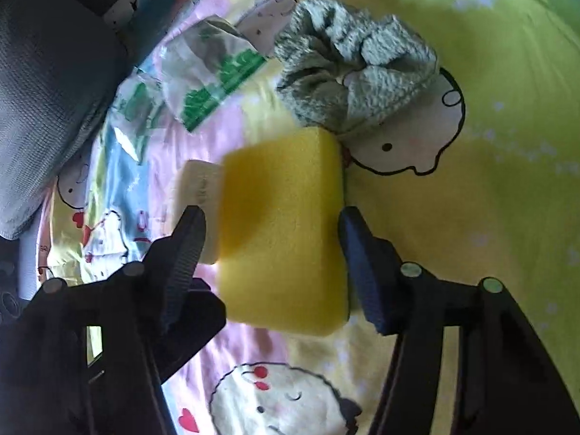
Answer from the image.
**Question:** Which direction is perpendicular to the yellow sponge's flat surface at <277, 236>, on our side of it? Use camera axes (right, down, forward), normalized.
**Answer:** x=-0.49, y=-0.08, z=-0.87

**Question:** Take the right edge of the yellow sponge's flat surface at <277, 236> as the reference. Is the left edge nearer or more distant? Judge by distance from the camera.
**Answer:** more distant

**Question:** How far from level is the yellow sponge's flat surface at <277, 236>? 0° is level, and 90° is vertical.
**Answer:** 4°

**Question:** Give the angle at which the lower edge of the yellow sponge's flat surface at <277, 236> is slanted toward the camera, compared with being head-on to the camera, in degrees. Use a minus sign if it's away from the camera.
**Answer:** 2

